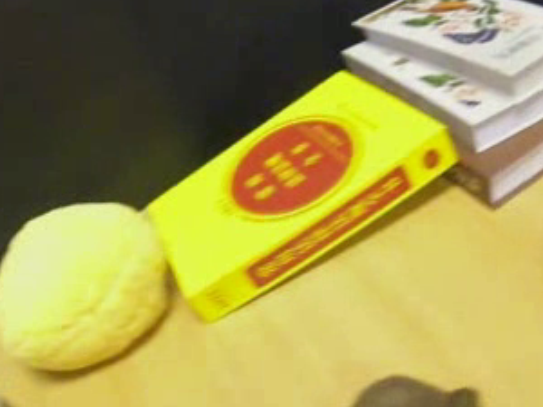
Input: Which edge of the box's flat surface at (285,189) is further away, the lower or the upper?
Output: Upper
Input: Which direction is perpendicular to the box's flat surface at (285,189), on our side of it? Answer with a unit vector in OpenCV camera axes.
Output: x=-0.43, y=-0.68, z=-0.59
